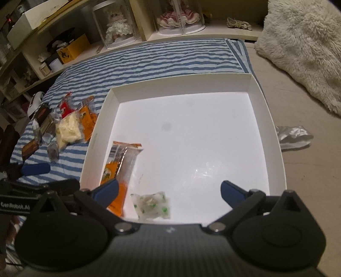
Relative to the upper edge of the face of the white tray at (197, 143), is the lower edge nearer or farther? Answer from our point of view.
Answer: nearer
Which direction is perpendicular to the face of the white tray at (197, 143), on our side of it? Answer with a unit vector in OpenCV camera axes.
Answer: (-0.20, -0.50, -0.84)
